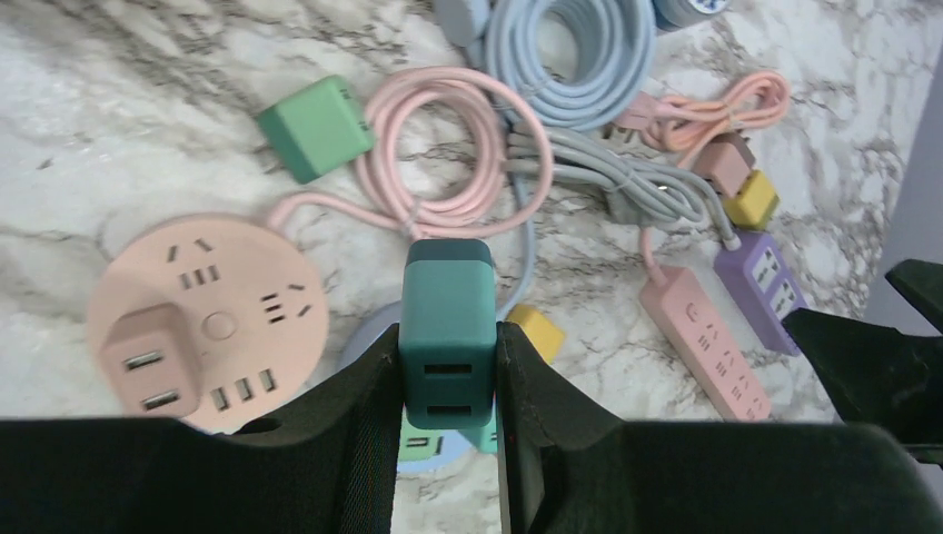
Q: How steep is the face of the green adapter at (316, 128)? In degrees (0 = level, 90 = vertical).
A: 26°
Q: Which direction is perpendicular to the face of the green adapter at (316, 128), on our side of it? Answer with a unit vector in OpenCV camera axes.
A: (0.08, 0.37, -0.92)
